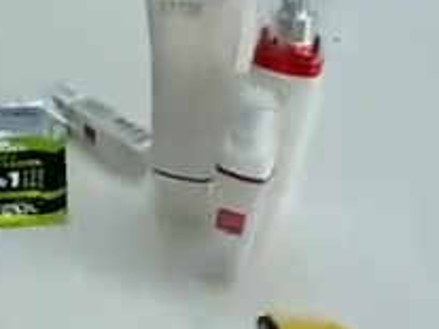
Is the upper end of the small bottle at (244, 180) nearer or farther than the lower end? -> nearer
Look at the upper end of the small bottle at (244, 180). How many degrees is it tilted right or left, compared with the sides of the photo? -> 12° right
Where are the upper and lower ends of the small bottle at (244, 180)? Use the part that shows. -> (261, 80) and (219, 279)
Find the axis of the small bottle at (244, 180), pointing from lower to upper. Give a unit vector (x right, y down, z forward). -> (0.14, -0.84, -0.52)
